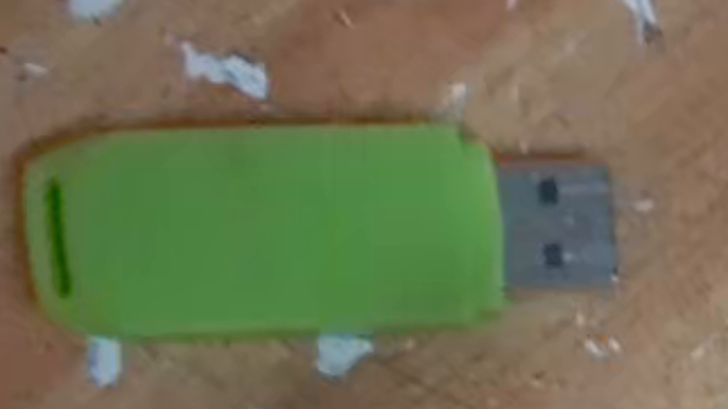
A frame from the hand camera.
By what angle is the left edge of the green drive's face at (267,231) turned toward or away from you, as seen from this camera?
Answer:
away from me by 14 deg
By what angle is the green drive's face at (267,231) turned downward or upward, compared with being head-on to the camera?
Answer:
upward by 11 deg
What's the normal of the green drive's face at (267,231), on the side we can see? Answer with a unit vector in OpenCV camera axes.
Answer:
[-0.19, -0.21, -0.96]
